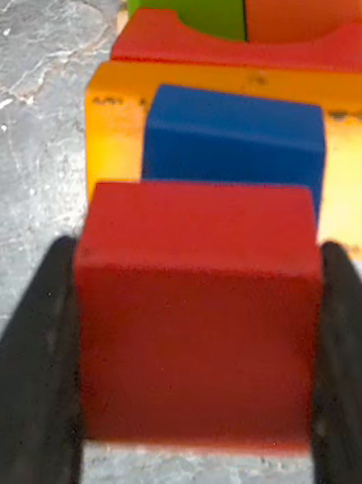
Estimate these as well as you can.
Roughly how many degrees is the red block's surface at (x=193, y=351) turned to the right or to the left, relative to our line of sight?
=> left by 3 degrees
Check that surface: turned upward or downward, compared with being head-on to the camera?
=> down
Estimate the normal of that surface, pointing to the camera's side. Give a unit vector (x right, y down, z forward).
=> x=-0.05, y=0.58, z=-0.82
